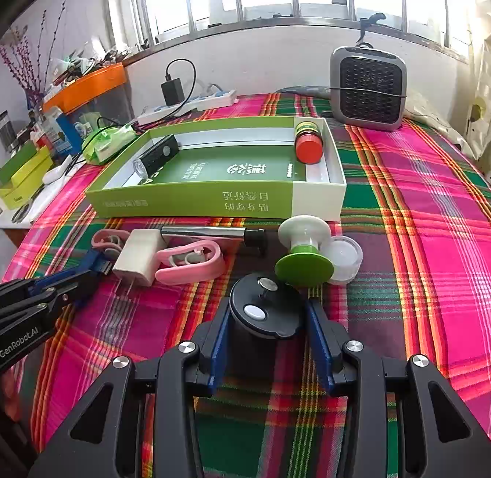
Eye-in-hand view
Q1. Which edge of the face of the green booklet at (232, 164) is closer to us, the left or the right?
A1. Right.

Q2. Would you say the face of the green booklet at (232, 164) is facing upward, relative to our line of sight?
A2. Yep.

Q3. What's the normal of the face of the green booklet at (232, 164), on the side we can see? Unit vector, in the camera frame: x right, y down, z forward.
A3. (-0.12, -0.65, -0.75)

